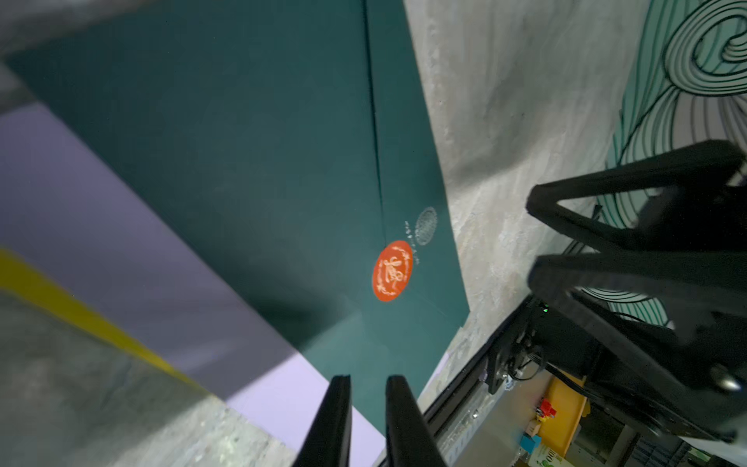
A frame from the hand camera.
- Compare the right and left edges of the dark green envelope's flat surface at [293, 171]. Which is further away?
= the right edge
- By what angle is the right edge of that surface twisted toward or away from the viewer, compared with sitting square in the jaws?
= 39 deg away from the viewer
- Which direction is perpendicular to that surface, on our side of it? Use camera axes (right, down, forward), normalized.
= (0.64, 0.28, -0.71)
